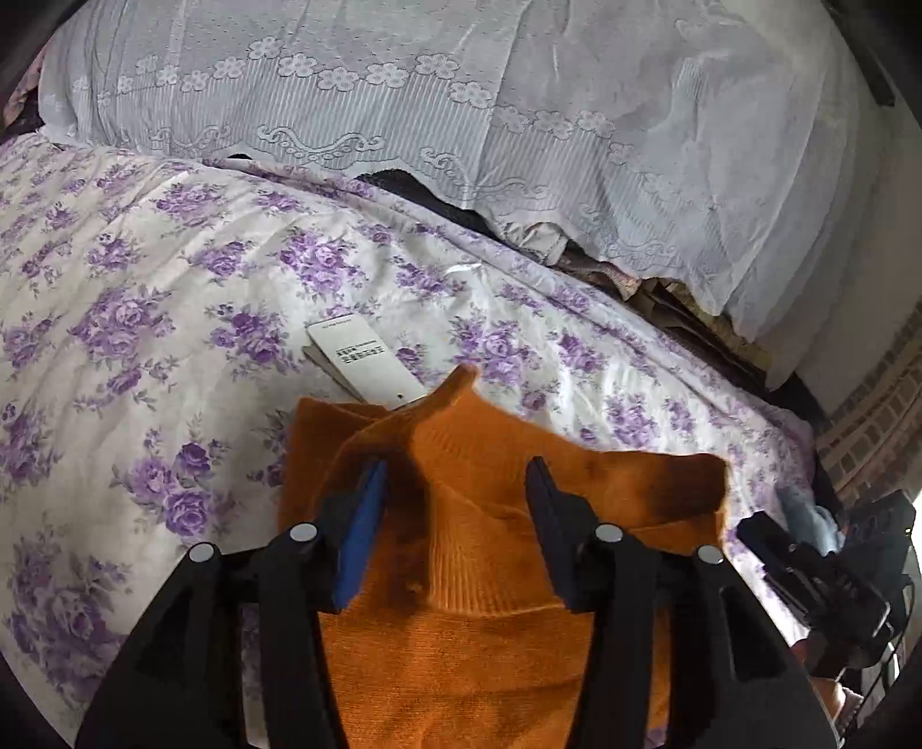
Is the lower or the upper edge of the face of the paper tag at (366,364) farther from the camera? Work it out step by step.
Normal (right, down, forward): [0.46, -0.66, -0.60]
Result: upper

